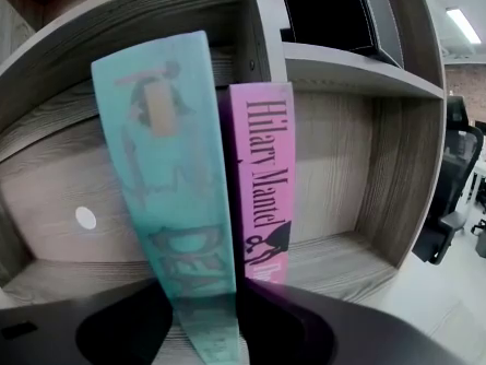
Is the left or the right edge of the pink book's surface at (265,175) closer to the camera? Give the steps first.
Normal (right, down, forward): x=0.25, y=0.31, z=-0.92
Result: Left.
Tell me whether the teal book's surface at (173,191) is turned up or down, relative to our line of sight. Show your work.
Normal (right, down, forward): x=0.19, y=0.27, z=-0.95
Result: Down.
